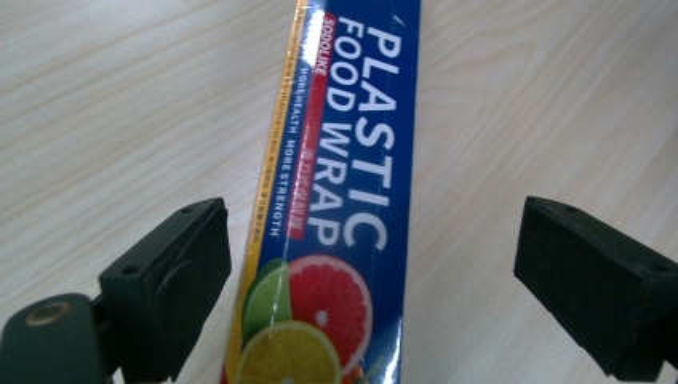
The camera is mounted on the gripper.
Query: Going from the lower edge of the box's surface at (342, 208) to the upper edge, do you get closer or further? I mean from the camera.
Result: Further.
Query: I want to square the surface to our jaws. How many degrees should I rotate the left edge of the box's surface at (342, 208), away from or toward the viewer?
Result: Turn it 14 degrees away from the viewer.
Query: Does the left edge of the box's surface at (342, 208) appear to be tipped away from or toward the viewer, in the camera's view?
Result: Toward the viewer.
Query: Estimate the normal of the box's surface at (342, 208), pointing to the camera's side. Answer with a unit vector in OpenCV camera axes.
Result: [0.25, -0.29, -0.93]
